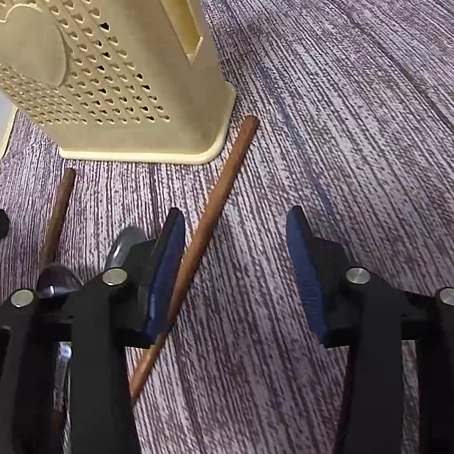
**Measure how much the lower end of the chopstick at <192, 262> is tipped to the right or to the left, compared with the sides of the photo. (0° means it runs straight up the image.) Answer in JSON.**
{"direction": "left", "degrees": 23}

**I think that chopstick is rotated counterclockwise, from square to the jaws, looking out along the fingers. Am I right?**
no

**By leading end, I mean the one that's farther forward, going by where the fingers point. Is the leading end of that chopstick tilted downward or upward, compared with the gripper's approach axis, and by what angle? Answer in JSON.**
{"direction": "up", "degrees": 43}

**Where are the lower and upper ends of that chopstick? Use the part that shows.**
<131, 405> and <252, 114>

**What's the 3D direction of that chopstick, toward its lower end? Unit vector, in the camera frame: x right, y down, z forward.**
x=-0.35, y=0.90, z=-0.24

